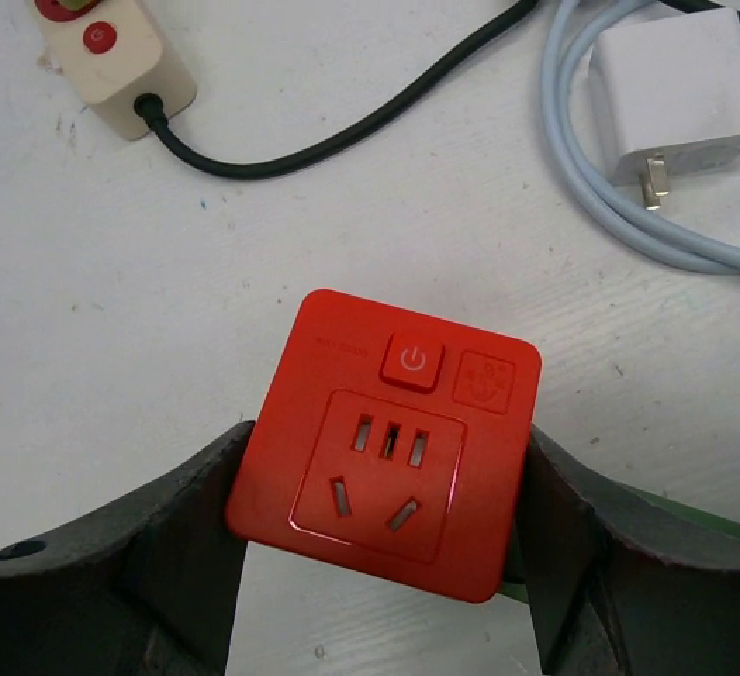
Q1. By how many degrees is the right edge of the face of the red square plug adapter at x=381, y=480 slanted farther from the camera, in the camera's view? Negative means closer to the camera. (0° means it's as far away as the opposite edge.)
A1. -3

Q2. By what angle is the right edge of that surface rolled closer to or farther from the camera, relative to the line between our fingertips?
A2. 0°

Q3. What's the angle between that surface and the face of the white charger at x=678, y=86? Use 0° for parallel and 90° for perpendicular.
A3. 13°

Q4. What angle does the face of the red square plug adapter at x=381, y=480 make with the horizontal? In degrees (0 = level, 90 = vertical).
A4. 11°

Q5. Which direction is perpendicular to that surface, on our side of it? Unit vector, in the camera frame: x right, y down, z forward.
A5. x=-0.06, y=-0.33, z=-0.94

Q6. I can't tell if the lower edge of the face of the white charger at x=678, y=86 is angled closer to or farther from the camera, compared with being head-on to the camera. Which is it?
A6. Closer

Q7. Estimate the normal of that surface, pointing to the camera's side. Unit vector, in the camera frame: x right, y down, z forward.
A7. x=-0.24, y=-0.18, z=-0.95

